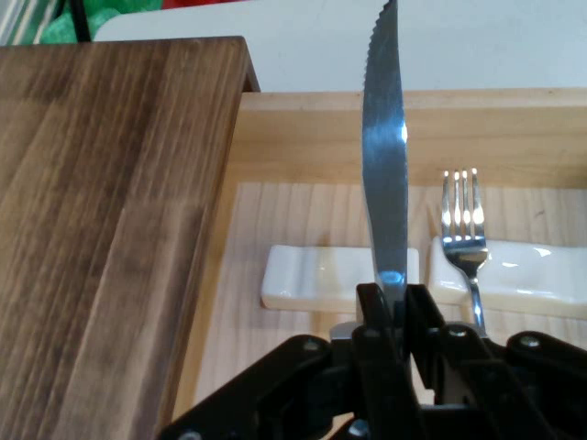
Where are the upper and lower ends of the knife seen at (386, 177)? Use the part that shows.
(379, 1) and (394, 345)
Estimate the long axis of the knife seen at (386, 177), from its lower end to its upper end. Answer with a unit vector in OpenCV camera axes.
[-0.06, -1.00, -0.08]
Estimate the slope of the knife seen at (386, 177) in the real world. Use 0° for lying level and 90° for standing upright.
34 deg.
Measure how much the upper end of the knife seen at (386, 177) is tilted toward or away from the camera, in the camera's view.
Toward by 1 deg.
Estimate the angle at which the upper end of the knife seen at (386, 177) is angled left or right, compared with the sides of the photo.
Left by 3 deg.
